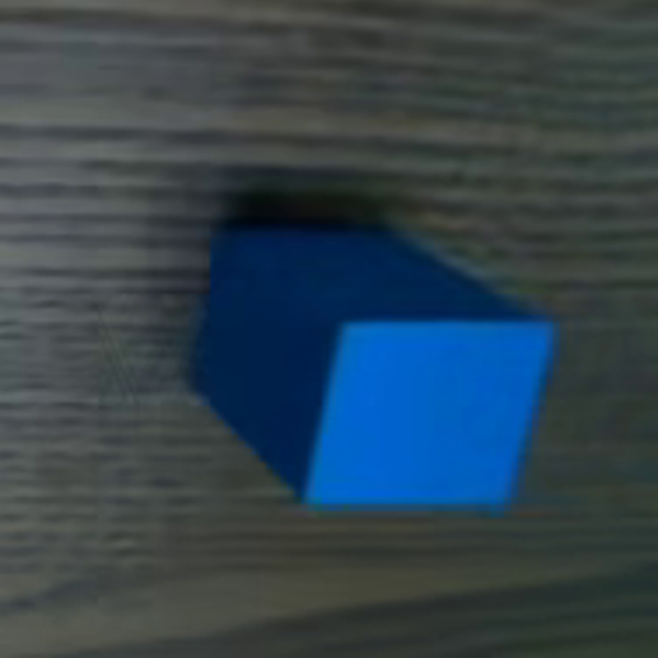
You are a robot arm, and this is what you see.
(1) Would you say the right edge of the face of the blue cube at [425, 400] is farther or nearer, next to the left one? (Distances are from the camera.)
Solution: Farther.
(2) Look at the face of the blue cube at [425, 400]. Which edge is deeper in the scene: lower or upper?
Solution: Lower.
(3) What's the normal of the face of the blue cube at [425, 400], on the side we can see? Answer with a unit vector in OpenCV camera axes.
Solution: (0.52, 0.44, -0.73)
